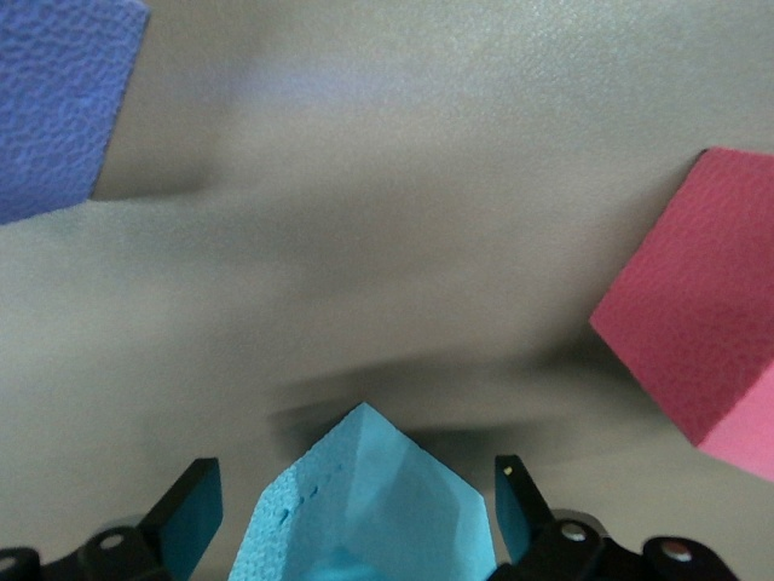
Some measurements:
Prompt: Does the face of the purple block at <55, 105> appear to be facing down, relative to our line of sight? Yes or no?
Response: Yes.

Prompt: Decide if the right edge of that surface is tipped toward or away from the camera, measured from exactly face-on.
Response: Away.

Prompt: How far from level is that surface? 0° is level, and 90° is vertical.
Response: 86 degrees.

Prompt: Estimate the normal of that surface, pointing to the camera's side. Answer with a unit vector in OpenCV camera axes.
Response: (0.87, 0.49, 0.06)

